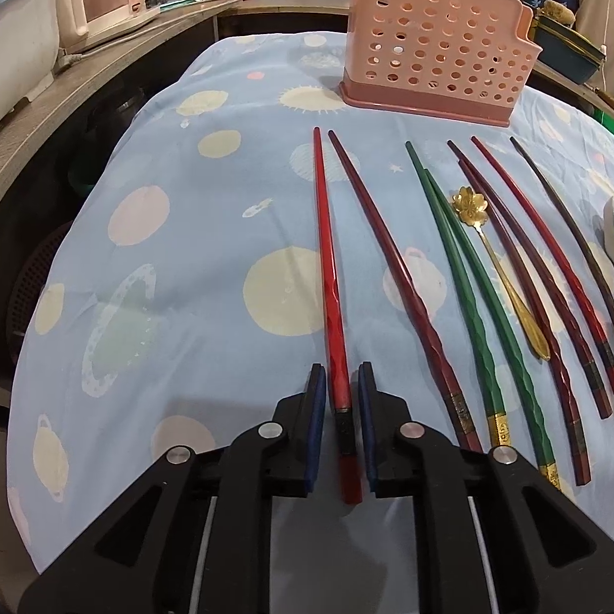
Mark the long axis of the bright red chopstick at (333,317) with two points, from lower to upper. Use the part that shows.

(353,505) and (316,127)

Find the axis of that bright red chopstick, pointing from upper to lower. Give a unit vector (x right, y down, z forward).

[0.05, 0.89, -0.45]

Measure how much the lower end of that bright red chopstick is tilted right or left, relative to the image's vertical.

right by 6 degrees

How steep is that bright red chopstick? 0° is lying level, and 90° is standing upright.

1 degree

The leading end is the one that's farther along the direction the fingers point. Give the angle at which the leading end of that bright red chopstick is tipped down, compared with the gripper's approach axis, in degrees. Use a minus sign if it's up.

-46

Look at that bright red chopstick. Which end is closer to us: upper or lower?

lower

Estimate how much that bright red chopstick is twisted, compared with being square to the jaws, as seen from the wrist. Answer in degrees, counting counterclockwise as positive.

8

